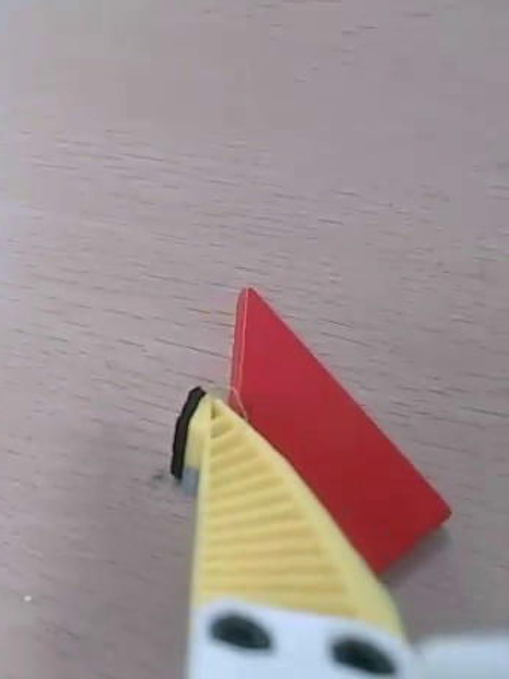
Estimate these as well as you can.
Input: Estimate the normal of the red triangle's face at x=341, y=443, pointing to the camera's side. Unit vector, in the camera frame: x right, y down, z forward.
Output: [0.26, -0.30, -0.92]
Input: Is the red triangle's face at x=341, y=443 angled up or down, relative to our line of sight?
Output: up
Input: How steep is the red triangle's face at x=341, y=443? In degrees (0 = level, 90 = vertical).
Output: 0 deg
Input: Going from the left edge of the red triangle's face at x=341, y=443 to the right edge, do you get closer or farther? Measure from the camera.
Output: farther
